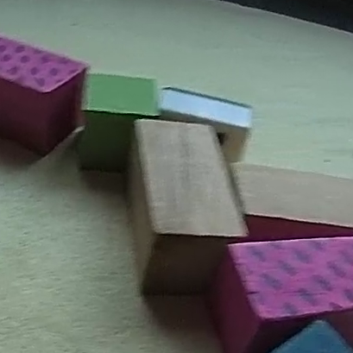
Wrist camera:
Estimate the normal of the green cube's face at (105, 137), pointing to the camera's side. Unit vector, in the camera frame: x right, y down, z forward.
[0.05, 0.59, -0.80]
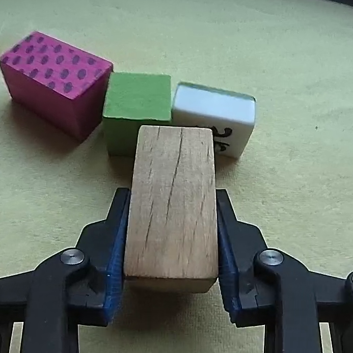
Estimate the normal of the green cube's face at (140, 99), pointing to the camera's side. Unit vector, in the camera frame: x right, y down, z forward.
[0.05, -0.42, -0.91]
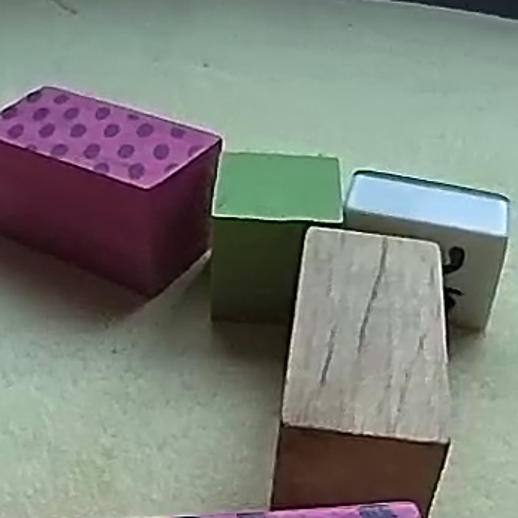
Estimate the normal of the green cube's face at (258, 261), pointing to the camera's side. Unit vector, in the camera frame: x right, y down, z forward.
[-0.07, 0.53, -0.85]
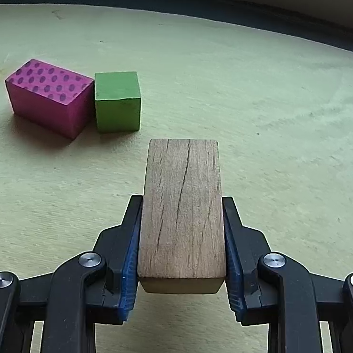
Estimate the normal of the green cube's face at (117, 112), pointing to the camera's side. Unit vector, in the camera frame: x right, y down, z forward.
[0.23, 0.80, -0.55]
